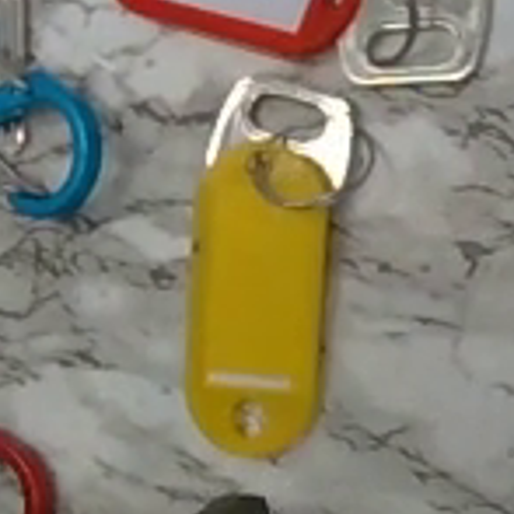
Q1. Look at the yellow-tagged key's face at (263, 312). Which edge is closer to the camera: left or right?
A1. Right.

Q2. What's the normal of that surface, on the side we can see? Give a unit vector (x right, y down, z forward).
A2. x=-0.41, y=-0.01, z=-0.91

